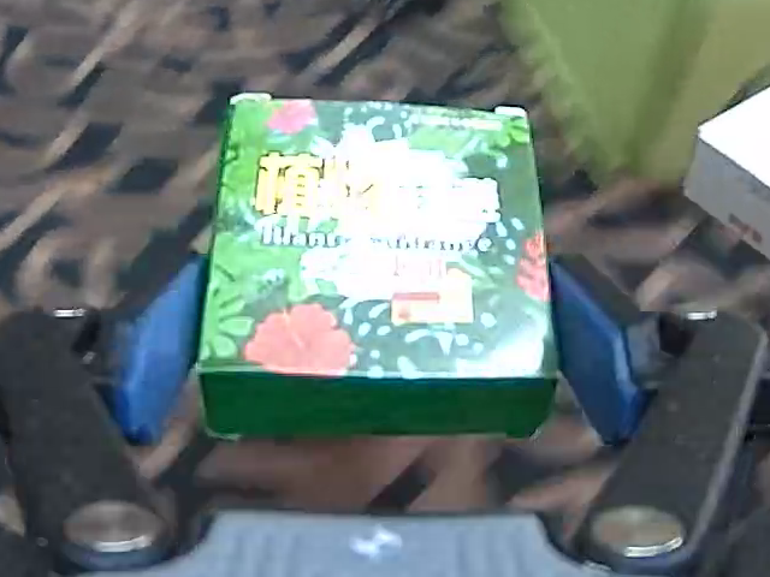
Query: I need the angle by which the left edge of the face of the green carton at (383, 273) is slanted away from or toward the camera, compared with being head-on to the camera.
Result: toward by 6°
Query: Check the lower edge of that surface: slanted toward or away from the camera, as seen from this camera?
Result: toward
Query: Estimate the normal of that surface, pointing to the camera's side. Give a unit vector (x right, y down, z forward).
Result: x=0.08, y=-0.52, z=-0.85
